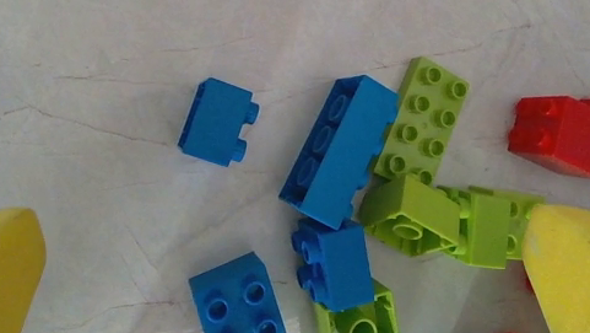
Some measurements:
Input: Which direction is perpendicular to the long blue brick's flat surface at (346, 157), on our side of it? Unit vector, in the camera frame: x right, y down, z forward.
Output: (0.28, 0.09, -0.96)
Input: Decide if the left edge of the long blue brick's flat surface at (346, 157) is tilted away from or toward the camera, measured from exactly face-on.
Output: Toward.
